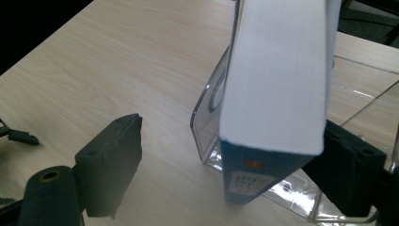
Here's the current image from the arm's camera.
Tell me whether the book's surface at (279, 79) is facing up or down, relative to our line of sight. Up
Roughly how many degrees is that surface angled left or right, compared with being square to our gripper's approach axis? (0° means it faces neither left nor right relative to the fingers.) 6° left
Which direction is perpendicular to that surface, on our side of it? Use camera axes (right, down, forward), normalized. x=-0.07, y=-0.41, z=-0.91
